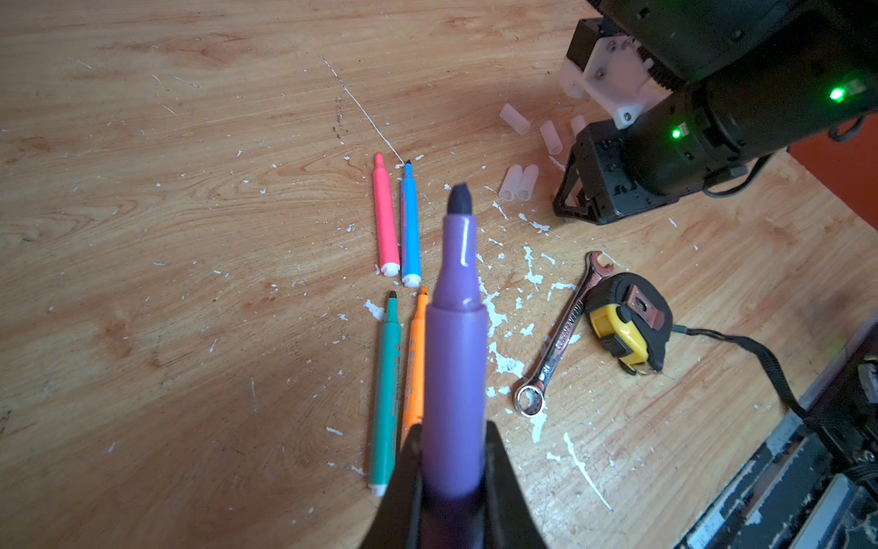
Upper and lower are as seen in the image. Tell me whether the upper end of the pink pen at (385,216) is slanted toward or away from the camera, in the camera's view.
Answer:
away
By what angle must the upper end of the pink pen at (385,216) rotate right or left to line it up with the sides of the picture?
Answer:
turn it 6° right
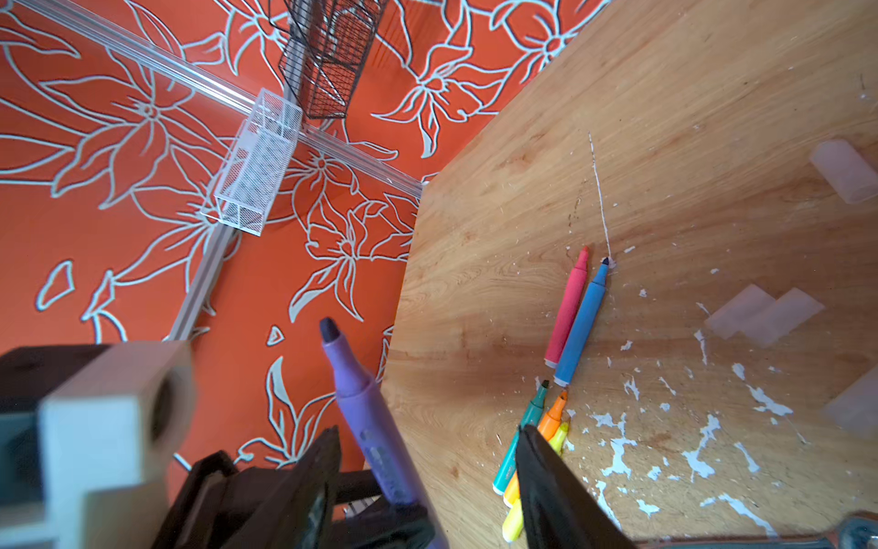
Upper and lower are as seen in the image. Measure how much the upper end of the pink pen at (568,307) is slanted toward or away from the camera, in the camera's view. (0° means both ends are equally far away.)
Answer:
4° away
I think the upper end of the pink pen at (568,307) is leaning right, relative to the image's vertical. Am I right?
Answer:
yep
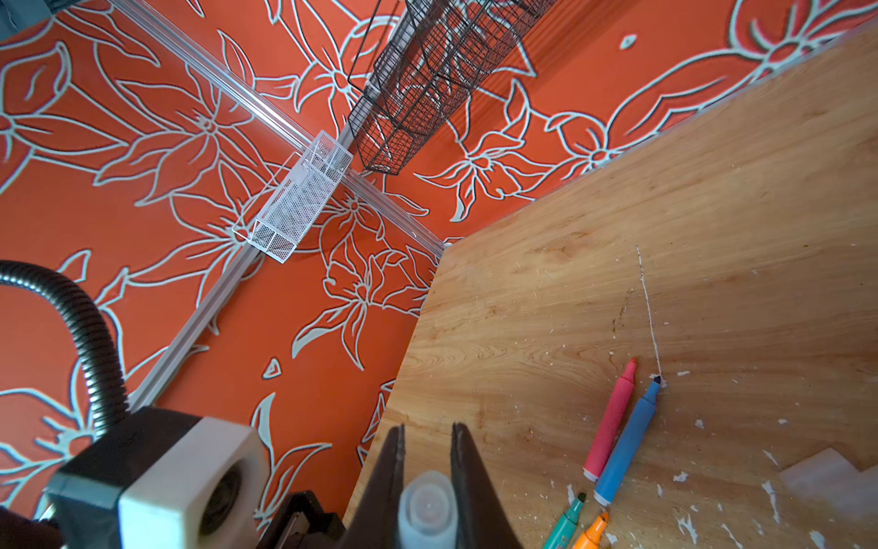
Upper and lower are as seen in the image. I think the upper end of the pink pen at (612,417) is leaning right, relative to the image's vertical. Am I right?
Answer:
yep
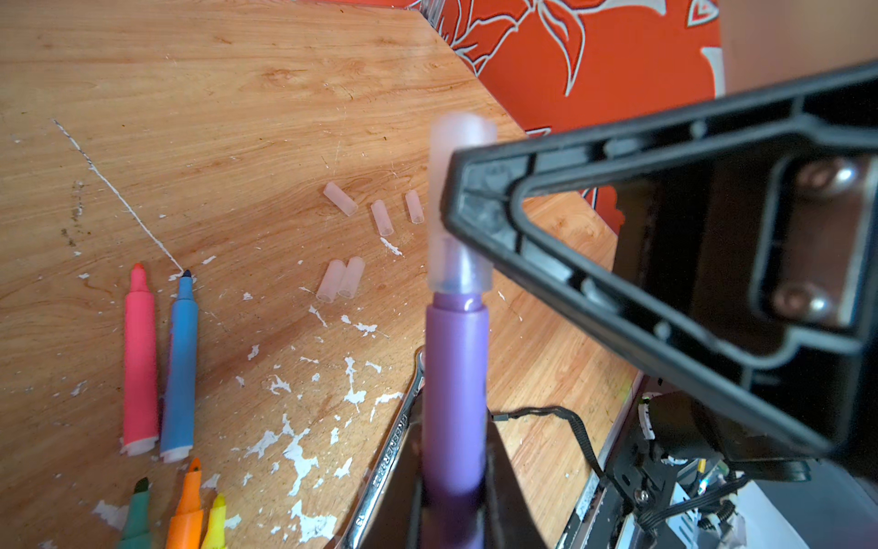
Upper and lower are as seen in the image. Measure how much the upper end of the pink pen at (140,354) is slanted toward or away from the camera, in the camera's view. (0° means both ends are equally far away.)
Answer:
20° away
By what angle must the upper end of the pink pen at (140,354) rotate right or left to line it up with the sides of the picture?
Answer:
0°
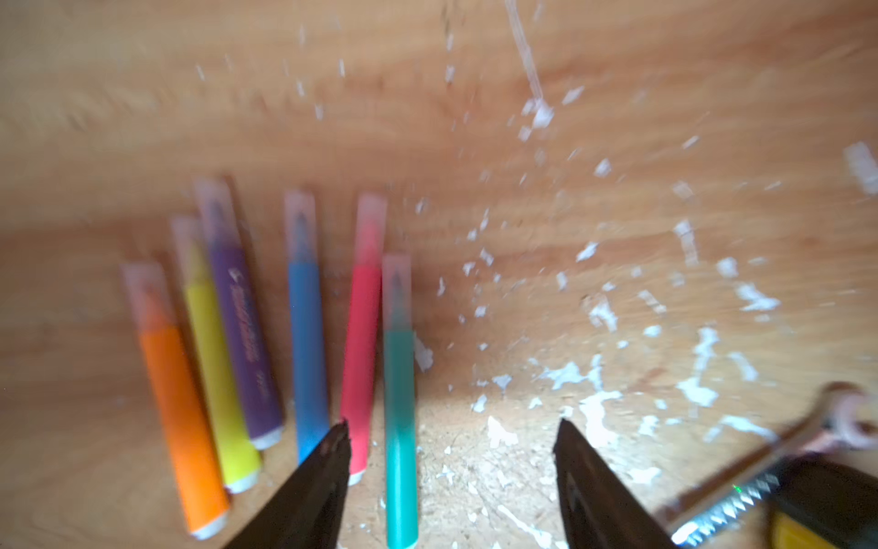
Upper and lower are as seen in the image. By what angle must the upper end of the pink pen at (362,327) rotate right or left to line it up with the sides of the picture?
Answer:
turn it 4° left
